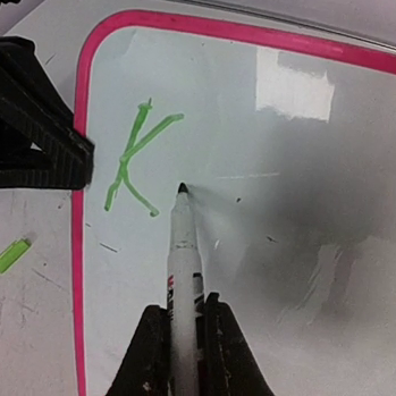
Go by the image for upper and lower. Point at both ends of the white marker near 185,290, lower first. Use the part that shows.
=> 188,395 and 182,184
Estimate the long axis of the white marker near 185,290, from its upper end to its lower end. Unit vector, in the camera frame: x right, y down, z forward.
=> [0.05, 0.51, -0.86]
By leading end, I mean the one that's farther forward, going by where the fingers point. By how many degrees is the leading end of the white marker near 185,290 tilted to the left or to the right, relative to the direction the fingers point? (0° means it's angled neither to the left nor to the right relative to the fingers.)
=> to the left by 1°
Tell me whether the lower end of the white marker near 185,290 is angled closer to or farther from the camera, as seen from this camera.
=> closer to the camera
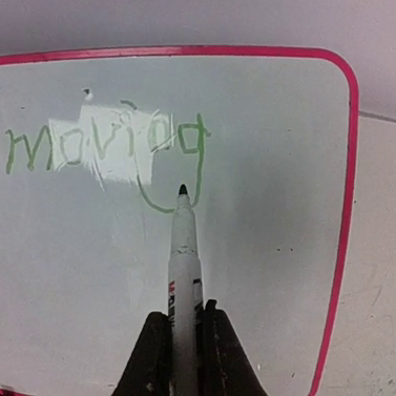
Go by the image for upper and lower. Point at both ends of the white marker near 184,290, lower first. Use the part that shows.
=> 185,395 and 183,184
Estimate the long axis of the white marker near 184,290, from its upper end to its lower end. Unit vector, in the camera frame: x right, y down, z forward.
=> [0.04, 0.57, -0.82]
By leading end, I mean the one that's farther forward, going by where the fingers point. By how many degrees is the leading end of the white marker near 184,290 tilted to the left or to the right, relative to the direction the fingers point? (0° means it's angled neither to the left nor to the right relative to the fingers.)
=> 0°
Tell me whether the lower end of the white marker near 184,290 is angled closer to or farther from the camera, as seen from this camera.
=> closer to the camera
